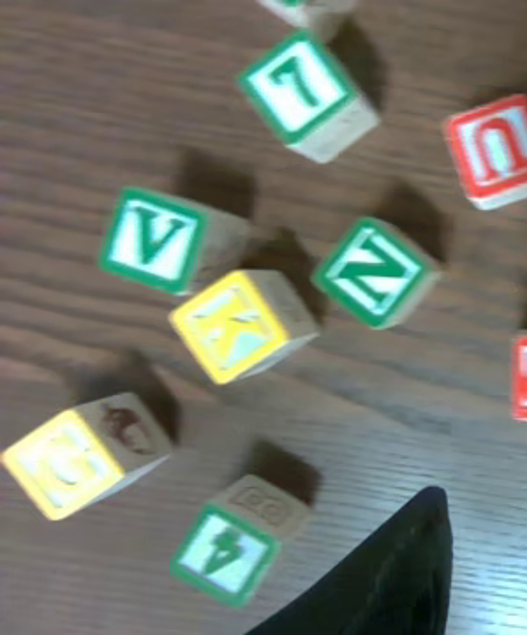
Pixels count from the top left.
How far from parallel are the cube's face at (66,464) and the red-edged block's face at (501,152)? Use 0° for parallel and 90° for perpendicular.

1°.

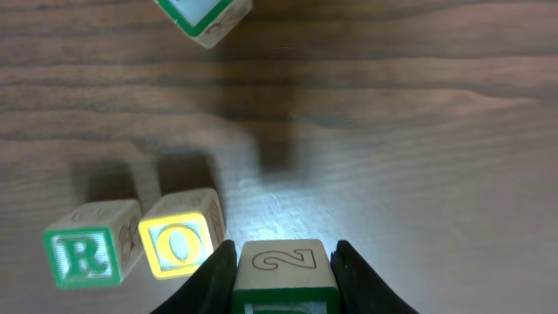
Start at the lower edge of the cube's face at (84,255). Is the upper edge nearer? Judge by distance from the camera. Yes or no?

Yes.

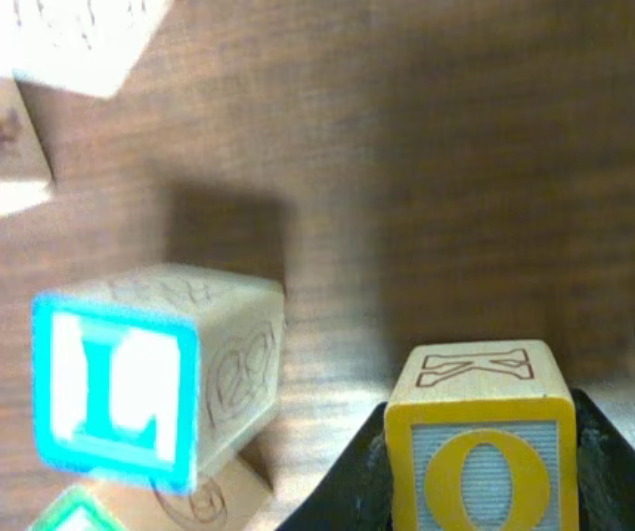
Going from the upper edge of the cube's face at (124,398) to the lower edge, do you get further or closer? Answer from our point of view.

Further.

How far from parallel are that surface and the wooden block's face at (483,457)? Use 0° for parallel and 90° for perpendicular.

5°.

